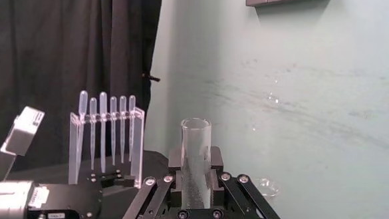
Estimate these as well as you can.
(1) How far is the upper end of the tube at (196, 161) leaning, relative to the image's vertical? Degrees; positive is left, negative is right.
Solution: -1
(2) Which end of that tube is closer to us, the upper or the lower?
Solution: Upper.
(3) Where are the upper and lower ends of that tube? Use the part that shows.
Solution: (197, 118) and (195, 209)
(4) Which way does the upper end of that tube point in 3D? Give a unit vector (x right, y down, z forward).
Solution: (0.03, -0.98, -0.19)
